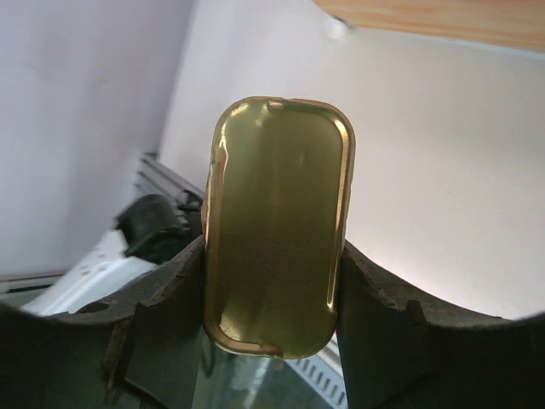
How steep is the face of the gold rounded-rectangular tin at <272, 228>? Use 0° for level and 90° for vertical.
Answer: 42 degrees.
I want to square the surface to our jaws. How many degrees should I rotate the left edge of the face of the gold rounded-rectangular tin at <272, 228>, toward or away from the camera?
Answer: Turn it 2 degrees toward the camera.
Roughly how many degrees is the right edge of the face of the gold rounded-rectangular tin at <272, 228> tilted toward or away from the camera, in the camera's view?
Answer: 1 degree toward the camera.
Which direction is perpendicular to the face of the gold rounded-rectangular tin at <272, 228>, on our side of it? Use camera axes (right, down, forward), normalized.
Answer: x=-0.02, y=0.00, z=-1.00
